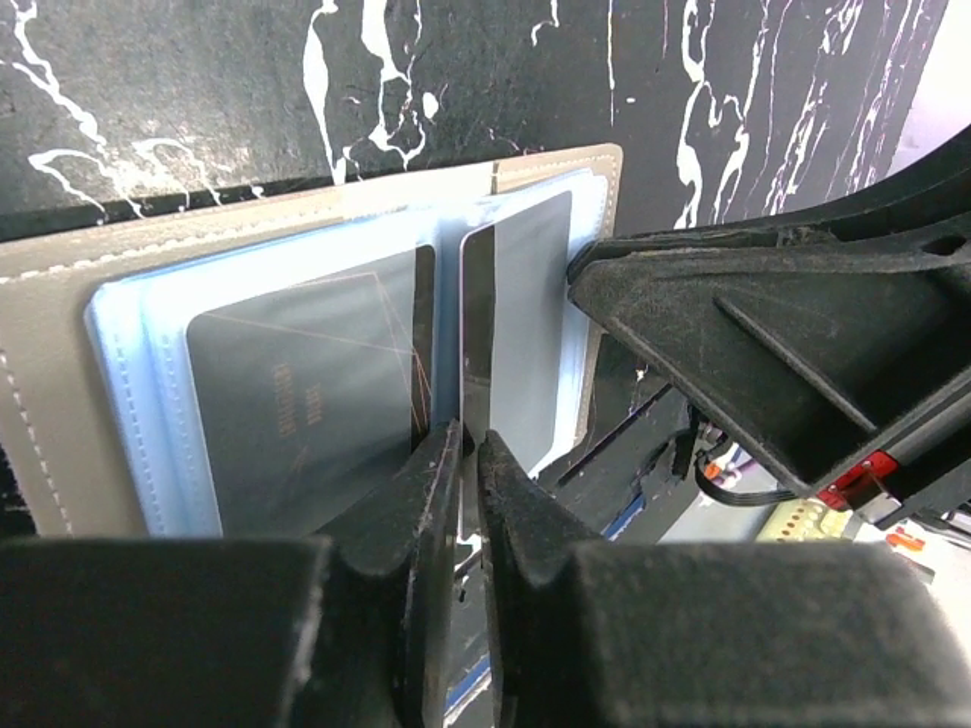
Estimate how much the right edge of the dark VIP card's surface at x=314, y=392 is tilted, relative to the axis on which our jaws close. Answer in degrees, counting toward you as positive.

-51

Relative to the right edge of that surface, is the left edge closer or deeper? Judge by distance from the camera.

Closer

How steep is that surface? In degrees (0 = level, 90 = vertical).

5°

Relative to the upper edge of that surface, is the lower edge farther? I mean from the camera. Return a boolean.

True

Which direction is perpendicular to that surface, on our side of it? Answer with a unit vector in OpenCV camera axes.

x=0.78, y=0.29, z=-0.55

